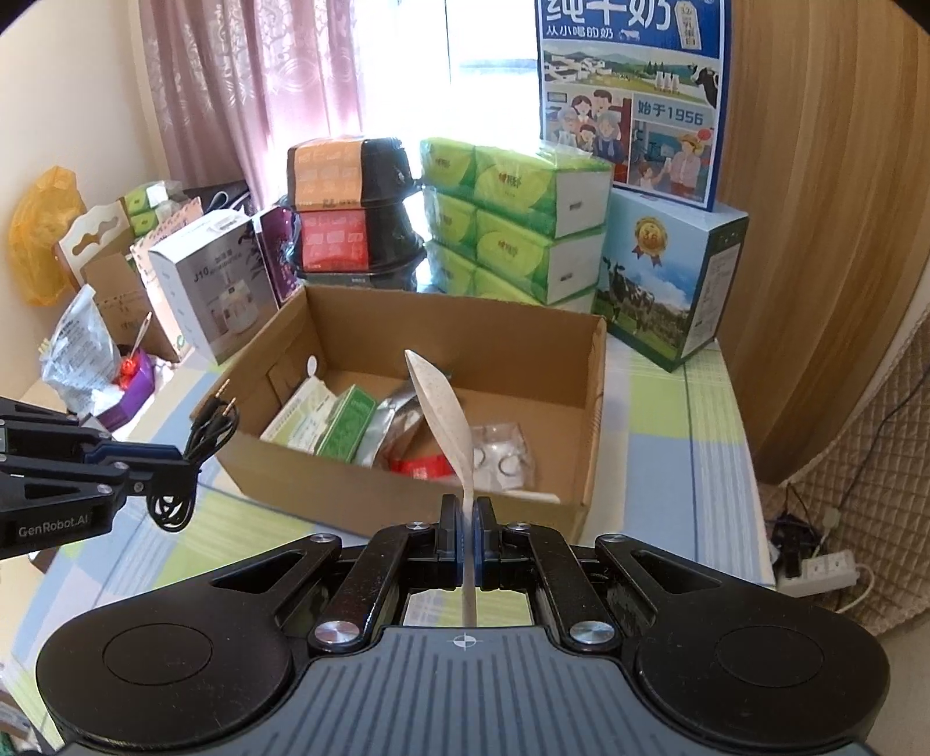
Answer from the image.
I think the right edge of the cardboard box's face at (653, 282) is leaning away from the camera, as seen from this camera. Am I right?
no
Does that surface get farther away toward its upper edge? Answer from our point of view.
no
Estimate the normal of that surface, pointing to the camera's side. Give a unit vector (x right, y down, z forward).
[-0.80, 0.43, -0.42]
